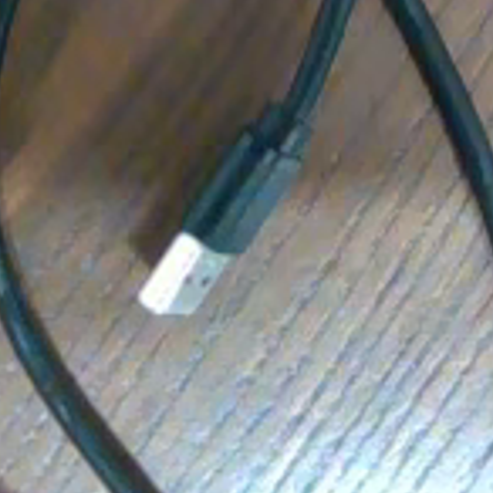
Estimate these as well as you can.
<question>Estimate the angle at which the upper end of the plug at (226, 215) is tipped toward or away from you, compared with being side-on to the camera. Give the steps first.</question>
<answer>Ends: upper (294, 117); lower (156, 315)
Axis, lower to upper (right, down, forward): x=0.58, y=-0.81, z=-0.07
Result: 3° toward me</answer>
